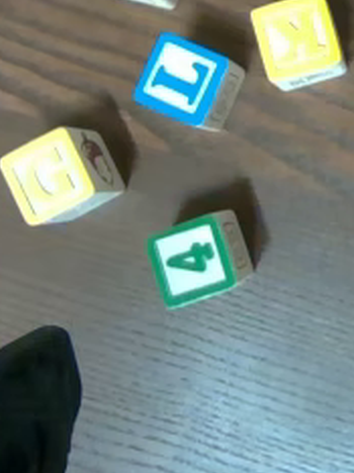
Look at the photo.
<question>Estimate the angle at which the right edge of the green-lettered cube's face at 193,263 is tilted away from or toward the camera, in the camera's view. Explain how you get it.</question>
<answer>Normal (right, down, forward): x=-0.32, y=0.08, z=-0.94
Result: toward the camera by 18°</answer>
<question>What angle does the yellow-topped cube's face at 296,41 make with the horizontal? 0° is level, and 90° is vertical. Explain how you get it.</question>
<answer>Normal (right, down, forward): x=-0.33, y=0.09, z=-0.94
Up: x=-0.32, y=0.08, z=-0.94
Result: 1°</answer>
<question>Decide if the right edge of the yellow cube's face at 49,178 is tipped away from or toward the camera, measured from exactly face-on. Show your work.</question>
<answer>Normal (right, down, forward): x=-0.32, y=0.08, z=-0.94
Result: toward the camera</answer>
